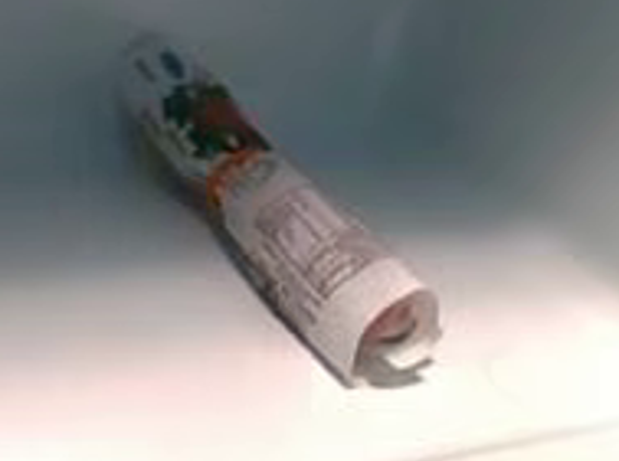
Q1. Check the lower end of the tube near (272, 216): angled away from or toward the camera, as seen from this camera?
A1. Toward.

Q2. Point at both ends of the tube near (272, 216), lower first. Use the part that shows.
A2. (418, 380) and (126, 53)

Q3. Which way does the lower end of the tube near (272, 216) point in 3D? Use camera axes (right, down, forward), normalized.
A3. x=0.54, y=0.60, z=-0.59

